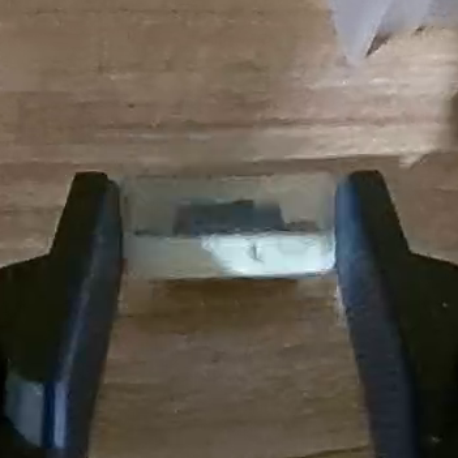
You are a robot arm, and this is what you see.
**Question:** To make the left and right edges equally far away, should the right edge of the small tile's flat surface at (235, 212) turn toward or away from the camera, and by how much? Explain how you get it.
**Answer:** Normal (right, down, forward): [0.06, -0.58, -0.81]
Result: Turn it 5 degrees toward the camera.

